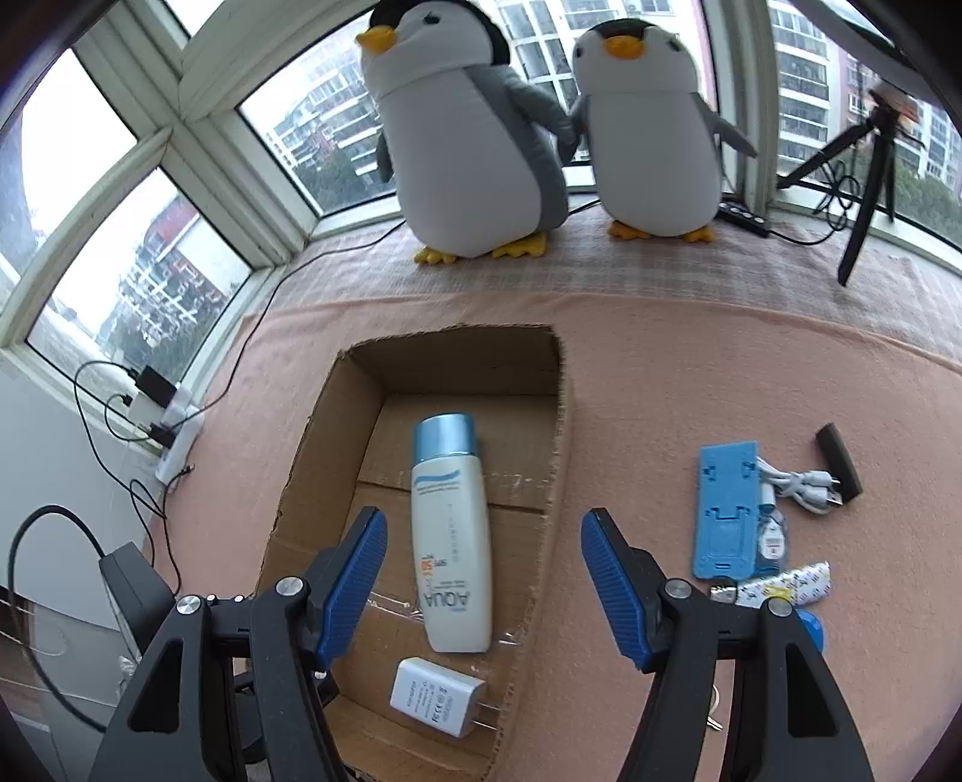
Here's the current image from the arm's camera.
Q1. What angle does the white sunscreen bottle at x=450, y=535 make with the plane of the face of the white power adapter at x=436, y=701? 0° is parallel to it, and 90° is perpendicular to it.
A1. 6 degrees

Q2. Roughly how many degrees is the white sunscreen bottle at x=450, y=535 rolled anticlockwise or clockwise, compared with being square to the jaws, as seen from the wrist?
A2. 6 degrees anticlockwise

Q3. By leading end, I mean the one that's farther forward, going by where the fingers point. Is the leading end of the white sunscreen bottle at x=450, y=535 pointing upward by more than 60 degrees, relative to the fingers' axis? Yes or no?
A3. no

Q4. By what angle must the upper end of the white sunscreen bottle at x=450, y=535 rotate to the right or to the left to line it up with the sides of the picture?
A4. turn it 4 degrees right

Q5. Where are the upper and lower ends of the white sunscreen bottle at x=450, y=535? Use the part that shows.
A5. x=444, y=413 and x=460, y=654

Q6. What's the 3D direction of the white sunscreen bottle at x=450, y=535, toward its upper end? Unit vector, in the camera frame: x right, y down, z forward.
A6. (-0.08, -0.88, 0.47)

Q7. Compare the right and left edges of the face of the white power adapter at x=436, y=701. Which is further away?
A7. left

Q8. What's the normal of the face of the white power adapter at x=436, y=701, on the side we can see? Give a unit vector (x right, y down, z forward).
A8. (-0.38, -0.51, -0.78)

